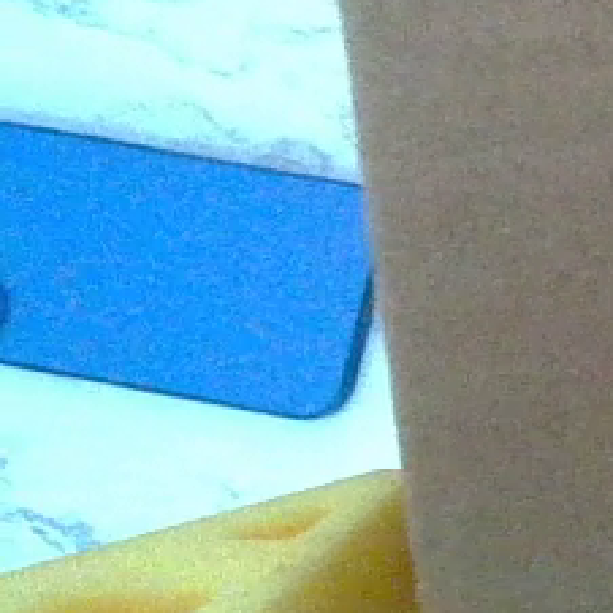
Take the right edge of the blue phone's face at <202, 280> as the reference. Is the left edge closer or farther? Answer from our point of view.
farther
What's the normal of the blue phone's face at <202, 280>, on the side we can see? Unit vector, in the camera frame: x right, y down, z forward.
x=-0.48, y=-0.07, z=-0.87
